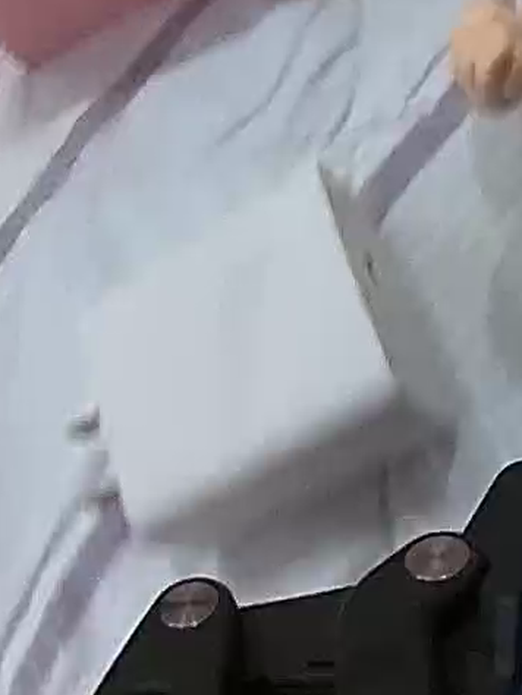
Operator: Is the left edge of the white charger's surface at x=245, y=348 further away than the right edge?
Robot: yes
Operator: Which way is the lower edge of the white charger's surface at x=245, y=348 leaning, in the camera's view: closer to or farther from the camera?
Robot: closer to the camera
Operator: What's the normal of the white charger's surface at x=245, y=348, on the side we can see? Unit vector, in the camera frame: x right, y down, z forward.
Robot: [-0.53, -0.25, -0.81]
